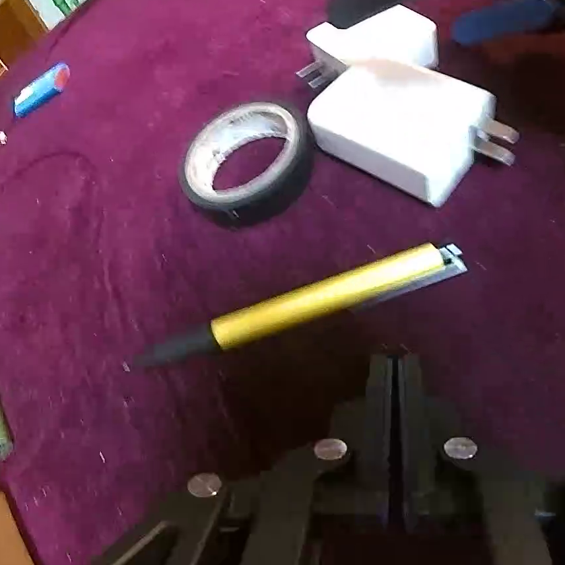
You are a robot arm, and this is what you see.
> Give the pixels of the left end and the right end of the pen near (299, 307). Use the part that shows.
(138, 361) and (461, 251)
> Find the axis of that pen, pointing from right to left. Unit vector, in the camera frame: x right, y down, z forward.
(-0.90, 0.32, 0.30)
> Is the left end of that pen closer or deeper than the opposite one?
deeper
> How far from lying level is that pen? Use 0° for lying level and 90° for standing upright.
3 degrees
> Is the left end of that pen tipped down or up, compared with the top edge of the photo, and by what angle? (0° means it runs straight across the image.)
down by 19 degrees
